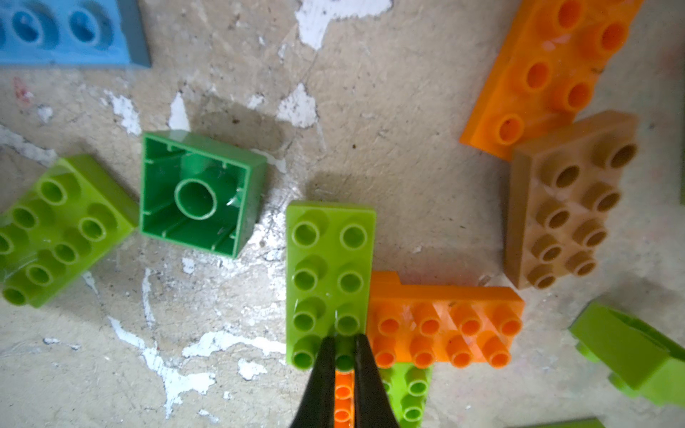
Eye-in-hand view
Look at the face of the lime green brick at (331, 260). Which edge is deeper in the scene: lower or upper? lower
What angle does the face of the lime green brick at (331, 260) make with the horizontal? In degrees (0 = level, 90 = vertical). 8 degrees
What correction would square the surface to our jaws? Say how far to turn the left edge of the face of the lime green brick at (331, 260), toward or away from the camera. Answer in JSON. {"turn": "none", "degrees": 0}
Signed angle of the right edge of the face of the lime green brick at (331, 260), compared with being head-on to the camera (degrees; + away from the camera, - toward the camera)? -2
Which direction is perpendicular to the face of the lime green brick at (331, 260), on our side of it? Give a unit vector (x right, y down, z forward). x=0.00, y=0.22, z=-0.98
